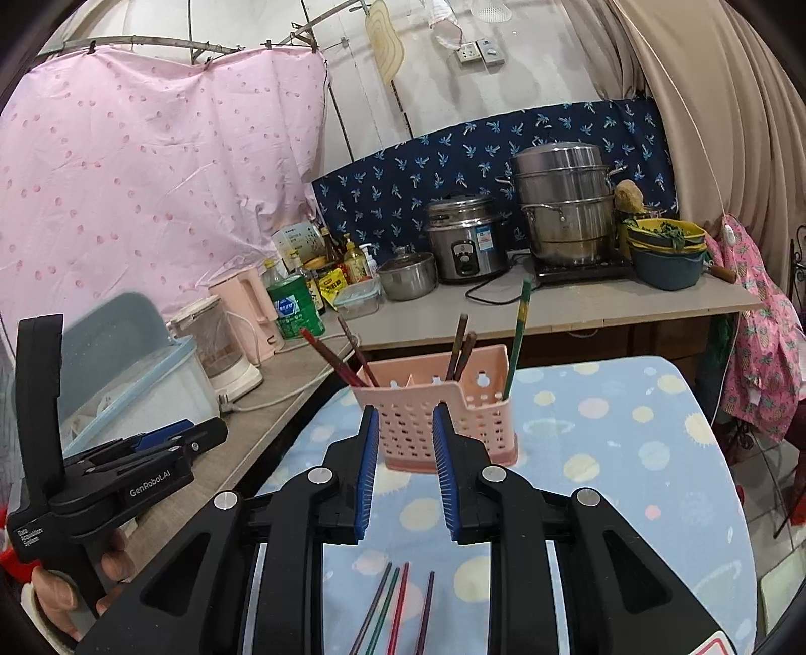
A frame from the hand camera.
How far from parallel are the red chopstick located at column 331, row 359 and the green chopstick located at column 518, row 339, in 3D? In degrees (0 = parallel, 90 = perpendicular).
26°
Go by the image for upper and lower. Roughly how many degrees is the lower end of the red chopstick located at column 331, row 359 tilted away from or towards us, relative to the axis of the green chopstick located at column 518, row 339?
7° towards
